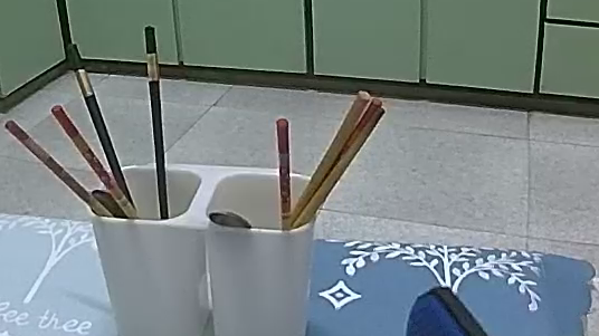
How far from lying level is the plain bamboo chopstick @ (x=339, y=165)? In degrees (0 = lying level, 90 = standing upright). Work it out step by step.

Ends: lower (x=296, y=228); upper (x=382, y=102)
Axis, upper to lower (right, down, forward): (-0.41, 0.65, 0.64)
Up: (-0.01, -0.87, -0.50)
Result: 61°

